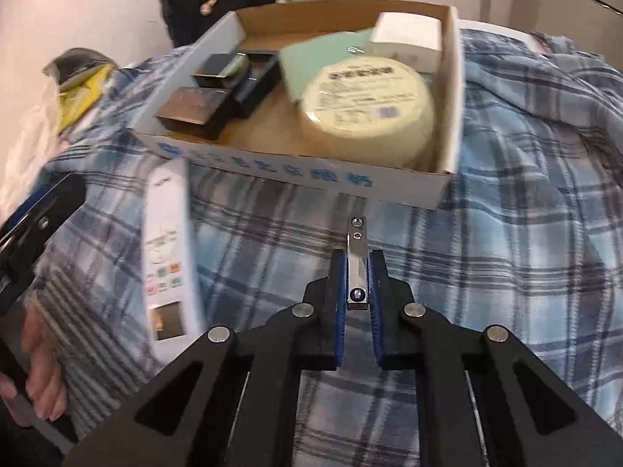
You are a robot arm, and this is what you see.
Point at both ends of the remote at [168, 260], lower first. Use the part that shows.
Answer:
[185, 363] and [170, 156]
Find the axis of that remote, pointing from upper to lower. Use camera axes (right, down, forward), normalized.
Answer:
x=0.31, y=0.84, z=-0.45
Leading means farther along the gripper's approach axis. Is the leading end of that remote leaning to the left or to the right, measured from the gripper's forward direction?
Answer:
left
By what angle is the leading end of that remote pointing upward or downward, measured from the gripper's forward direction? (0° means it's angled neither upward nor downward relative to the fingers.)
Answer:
up by 40 degrees
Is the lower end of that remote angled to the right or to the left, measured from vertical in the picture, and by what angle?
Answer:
right by 4 degrees
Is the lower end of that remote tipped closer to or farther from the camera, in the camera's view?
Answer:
closer
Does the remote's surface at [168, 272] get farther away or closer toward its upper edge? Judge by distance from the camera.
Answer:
farther away
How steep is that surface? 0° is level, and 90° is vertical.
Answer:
1 degree
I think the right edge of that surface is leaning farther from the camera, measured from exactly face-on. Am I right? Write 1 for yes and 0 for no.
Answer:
0
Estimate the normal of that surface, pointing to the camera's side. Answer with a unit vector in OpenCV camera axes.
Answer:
x=-0.24, y=-0.40, z=-0.89
